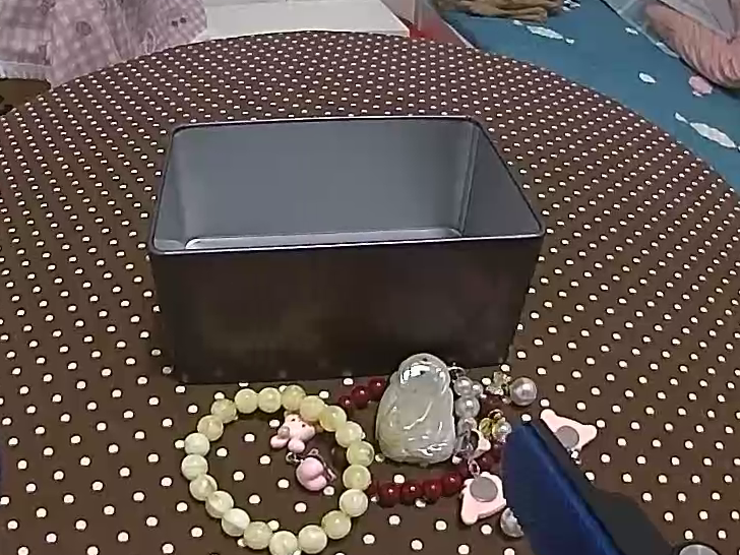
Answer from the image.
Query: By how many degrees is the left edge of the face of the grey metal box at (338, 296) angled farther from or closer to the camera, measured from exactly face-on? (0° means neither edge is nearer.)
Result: closer to the camera by 8 degrees
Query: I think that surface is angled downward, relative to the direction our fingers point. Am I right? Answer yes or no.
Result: yes
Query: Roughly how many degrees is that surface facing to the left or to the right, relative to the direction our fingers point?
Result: 0 degrees
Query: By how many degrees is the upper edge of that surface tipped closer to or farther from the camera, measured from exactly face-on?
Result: closer to the camera by 43 degrees
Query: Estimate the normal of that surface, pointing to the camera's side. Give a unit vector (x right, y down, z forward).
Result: (0.15, 0.65, -0.74)
